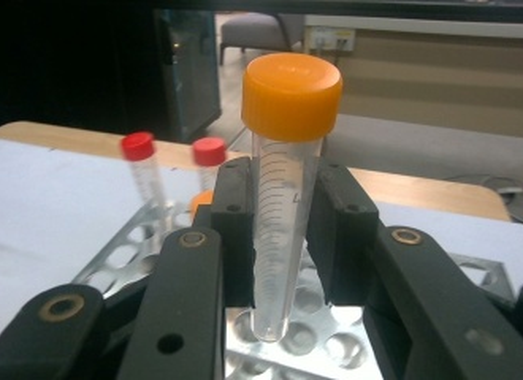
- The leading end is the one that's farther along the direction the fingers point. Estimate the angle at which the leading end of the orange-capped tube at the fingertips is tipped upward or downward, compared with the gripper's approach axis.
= 69 deg down.
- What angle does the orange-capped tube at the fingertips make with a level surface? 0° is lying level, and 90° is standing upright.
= 85 deg.
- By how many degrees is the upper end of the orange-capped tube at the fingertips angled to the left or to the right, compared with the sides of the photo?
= 5 deg right.
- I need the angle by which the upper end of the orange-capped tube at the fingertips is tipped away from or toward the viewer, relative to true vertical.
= 5 deg toward.
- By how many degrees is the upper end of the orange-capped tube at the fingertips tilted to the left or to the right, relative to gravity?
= 2 deg right.
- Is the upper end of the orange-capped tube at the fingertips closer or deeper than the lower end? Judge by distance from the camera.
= Closer.
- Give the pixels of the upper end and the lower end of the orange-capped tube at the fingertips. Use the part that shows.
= <293, 53> and <269, 342>
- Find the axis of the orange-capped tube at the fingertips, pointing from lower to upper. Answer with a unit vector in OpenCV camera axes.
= x=0.03, y=-0.78, z=-0.63
